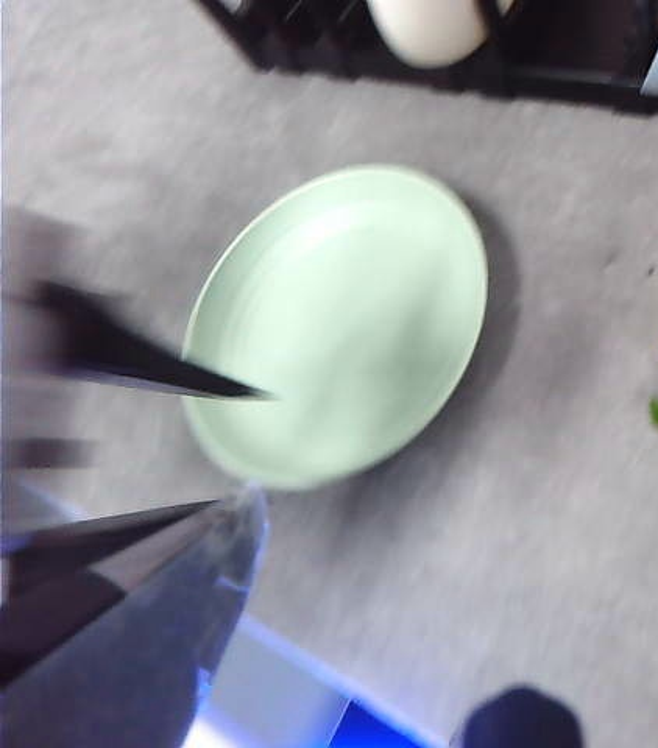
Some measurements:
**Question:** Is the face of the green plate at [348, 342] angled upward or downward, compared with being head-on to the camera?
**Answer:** Up

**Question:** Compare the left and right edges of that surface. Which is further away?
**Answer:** Left

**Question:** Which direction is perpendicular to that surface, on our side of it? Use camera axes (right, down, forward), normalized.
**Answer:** x=-0.54, y=-0.35, z=-0.77

